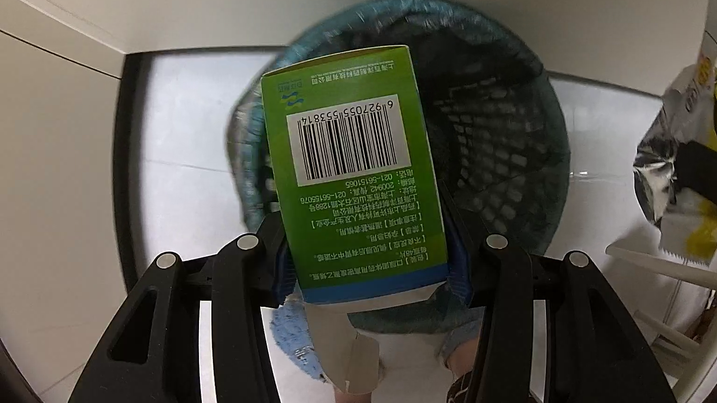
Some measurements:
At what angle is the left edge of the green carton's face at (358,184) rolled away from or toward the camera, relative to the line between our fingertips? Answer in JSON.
{"direction": "none", "degrees": 0}

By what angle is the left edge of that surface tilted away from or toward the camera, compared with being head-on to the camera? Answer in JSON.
{"direction": "away", "degrees": 2}

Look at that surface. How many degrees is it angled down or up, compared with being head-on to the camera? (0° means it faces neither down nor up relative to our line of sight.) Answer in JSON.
{"direction": "down", "degrees": 7}

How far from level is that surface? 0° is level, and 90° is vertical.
2 degrees

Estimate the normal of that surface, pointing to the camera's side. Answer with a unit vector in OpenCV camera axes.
[-0.03, 0.18, -0.98]

